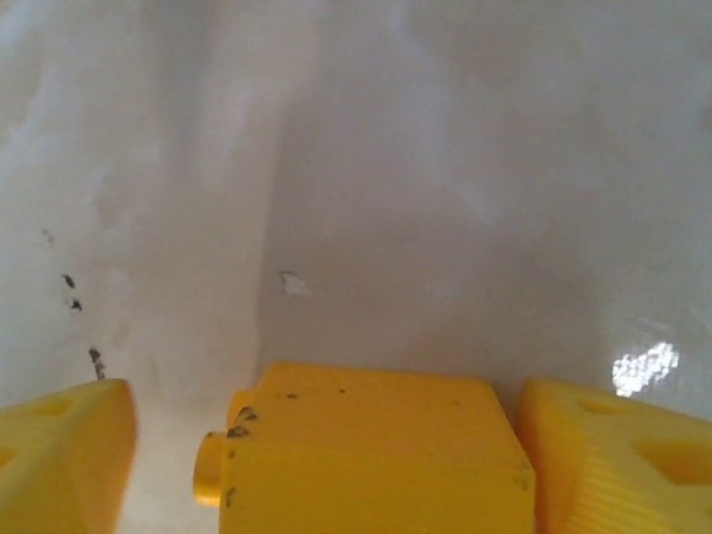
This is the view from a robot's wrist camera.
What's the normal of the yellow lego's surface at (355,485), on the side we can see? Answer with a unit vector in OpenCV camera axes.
(-0.04, 0.04, -1.00)
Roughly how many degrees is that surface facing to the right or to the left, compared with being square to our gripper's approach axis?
Left by 7°
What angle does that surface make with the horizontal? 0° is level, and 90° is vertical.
7°
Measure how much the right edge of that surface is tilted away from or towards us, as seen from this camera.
Towards by 3°
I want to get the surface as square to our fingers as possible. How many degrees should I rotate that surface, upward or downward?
Turn it down by 31°
